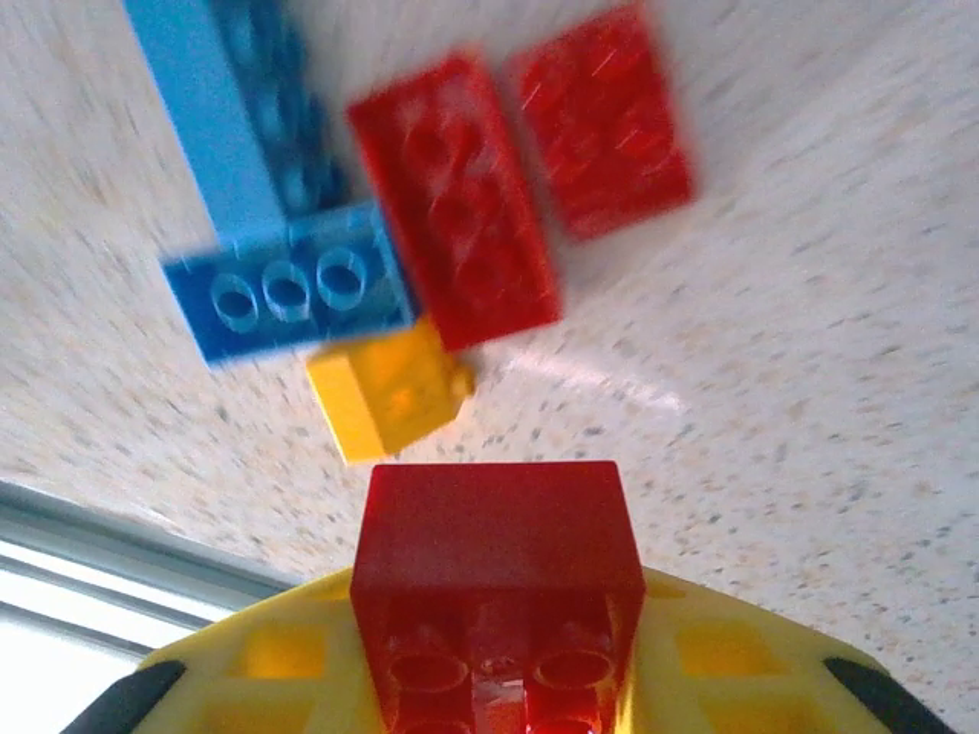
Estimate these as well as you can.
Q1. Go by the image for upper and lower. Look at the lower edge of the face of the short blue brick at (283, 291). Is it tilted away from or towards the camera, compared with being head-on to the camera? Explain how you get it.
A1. Normal (right, down, forward): (-0.15, 0.39, -0.91)
Result: away from the camera

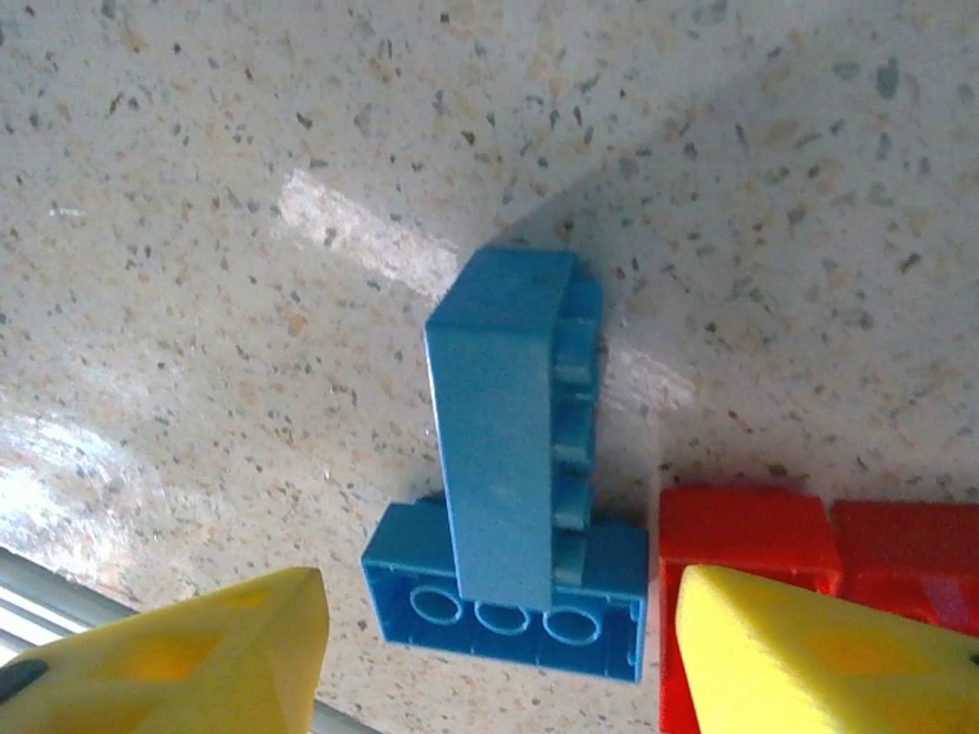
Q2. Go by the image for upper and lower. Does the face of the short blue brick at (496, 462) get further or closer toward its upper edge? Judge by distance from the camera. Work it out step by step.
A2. Normal (right, down, forward): (-0.24, 0.51, -0.82)
Result: closer

